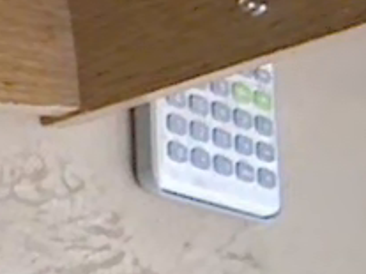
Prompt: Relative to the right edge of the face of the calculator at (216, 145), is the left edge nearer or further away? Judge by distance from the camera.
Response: Nearer

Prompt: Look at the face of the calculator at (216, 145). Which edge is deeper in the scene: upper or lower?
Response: The upper edge

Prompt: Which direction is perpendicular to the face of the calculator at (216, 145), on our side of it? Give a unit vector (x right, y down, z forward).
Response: [0.74, -0.22, -0.63]

